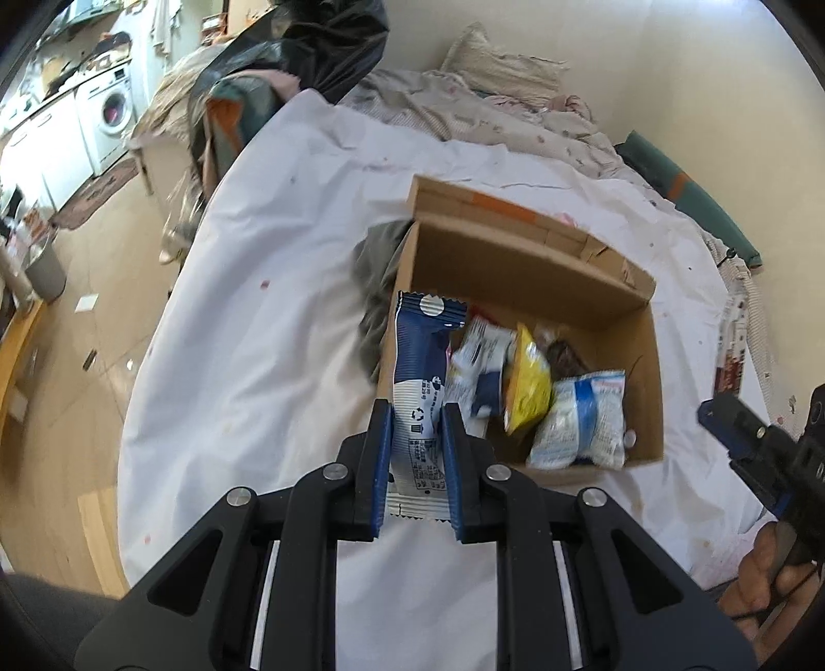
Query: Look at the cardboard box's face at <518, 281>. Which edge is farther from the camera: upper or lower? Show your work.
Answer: Normal (right, down, forward): [-0.10, 0.91, -0.41]
Result: the lower edge
